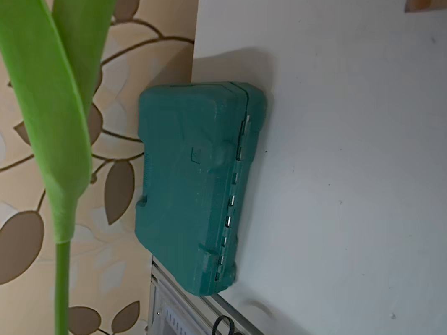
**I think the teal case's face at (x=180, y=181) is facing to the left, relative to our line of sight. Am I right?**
yes

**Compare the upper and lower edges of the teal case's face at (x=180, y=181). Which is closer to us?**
upper

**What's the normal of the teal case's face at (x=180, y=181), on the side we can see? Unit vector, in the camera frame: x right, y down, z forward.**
[-0.75, 0.12, -0.65]

